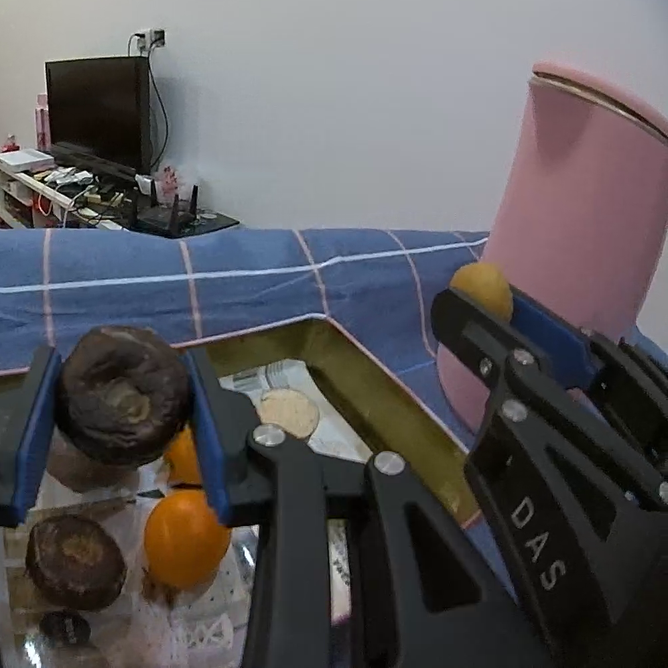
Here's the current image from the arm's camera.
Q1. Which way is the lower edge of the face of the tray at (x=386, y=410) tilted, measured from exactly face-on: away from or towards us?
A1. Away.

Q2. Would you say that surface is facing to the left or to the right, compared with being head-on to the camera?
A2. Left.

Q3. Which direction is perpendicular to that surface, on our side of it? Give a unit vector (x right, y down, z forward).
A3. [-0.78, 0.32, -0.54]

